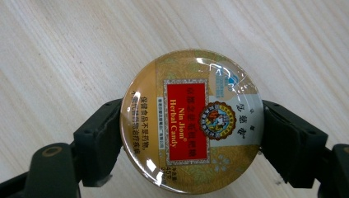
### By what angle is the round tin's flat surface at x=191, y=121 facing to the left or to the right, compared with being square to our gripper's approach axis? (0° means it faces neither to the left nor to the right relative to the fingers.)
To the right by 3°.

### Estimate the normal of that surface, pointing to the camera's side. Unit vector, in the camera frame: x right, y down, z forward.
[0.06, 0.03, -1.00]

